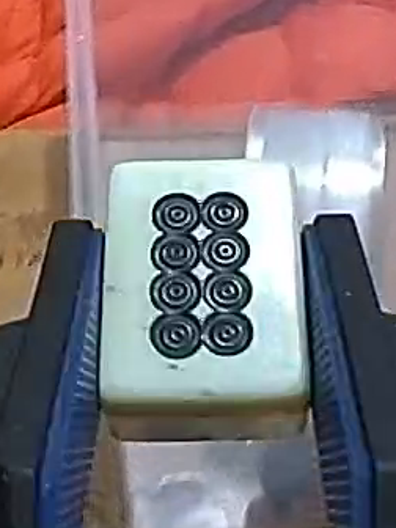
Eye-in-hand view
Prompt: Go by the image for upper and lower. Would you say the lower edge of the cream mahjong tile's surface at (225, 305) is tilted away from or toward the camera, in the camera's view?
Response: toward

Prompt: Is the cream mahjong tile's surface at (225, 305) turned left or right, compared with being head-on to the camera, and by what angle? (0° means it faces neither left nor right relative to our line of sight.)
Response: 3 degrees left

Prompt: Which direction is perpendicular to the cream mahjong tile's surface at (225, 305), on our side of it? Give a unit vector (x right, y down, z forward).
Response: x=-0.06, y=-0.55, z=-0.83

